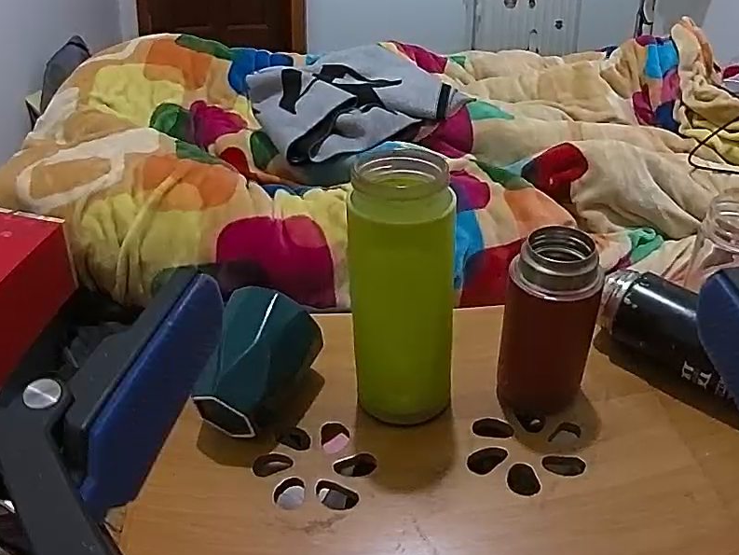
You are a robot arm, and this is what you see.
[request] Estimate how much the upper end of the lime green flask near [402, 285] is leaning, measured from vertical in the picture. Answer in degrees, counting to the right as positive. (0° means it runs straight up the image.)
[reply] 0
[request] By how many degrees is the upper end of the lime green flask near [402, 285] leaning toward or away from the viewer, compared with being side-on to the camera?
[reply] toward the viewer by 35 degrees
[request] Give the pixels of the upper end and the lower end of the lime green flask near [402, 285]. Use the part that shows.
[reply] [405, 145] and [403, 424]
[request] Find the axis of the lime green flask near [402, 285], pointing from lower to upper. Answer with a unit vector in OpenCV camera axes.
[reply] (-0.01, -0.85, -0.53)
